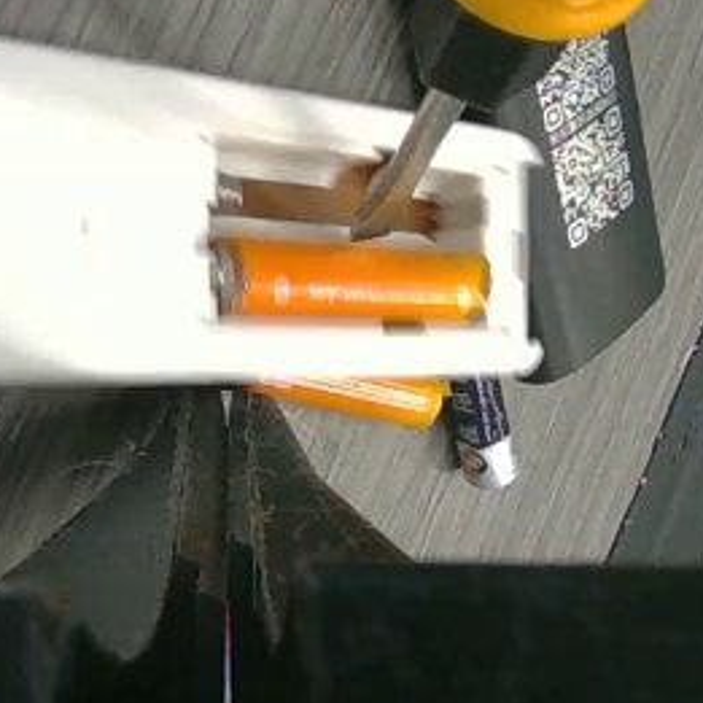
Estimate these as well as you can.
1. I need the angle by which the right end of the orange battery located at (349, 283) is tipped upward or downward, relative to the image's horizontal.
down by 3°
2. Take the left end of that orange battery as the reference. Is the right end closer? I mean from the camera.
nope
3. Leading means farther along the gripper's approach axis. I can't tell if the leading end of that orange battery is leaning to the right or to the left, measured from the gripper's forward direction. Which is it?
right
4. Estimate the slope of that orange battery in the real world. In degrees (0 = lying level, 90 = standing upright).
5°
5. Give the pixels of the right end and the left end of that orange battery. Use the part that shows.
(488, 291) and (212, 275)
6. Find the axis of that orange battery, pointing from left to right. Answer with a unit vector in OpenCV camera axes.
[0.79, 0.01, 0.62]
